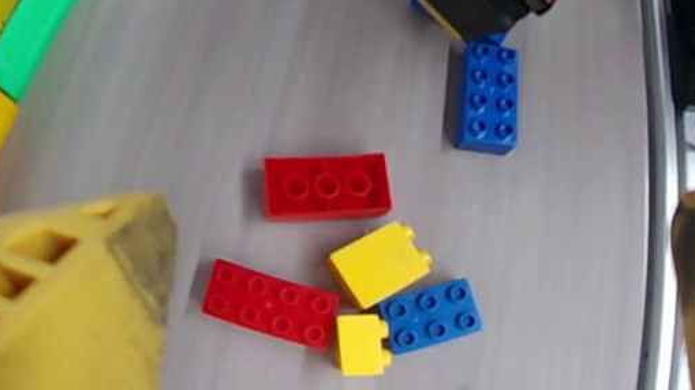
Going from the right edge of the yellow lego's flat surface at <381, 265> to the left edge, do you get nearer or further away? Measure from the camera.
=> nearer
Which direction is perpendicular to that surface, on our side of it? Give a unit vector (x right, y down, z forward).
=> [0.09, -0.17, -0.98]
